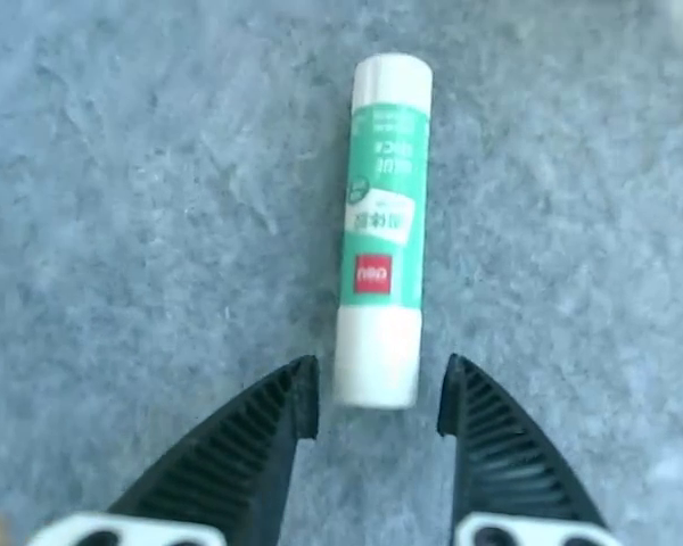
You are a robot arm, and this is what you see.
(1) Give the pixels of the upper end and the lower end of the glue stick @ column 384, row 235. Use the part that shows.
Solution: column 390, row 53 and column 378, row 407
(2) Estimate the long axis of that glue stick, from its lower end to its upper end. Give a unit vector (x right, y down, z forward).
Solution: (0.04, -0.99, 0.11)
